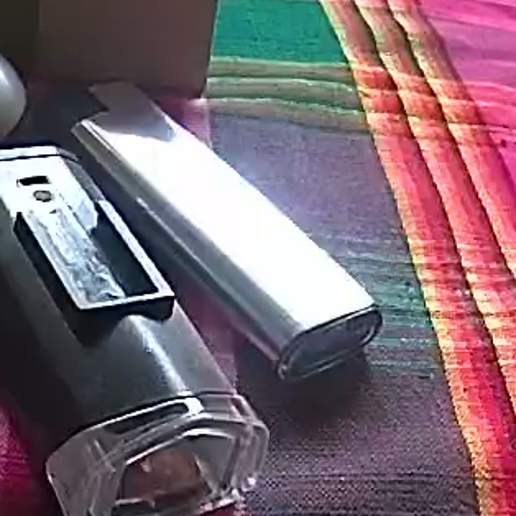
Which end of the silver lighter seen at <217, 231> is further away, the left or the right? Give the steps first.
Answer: Ends: right <352, 363>; left <78, 104>
Axis, left to right (right, down, forward): (0.62, 0.58, -0.53)
Result: Left.
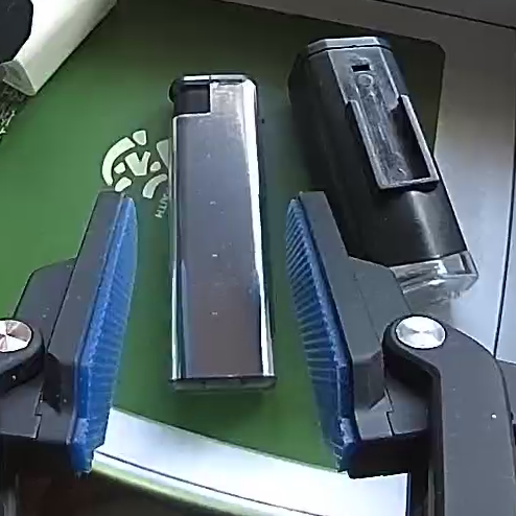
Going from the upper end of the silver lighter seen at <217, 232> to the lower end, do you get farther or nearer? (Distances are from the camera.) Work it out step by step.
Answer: Ends: lower <224, 389>; upper <210, 74>
Axis, upper to lower (right, down, forward): (0.07, 0.94, -0.34)
Result: Nearer.
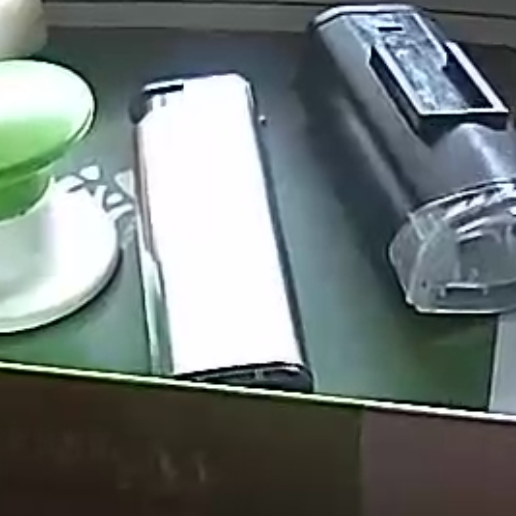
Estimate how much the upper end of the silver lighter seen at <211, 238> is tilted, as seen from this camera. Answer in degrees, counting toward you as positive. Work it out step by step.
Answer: Ends: upper <192, 77>; lower <232, 400>
Axis, lower to upper (right, down, forward): (-0.11, -0.65, 0.75)
Result: -51
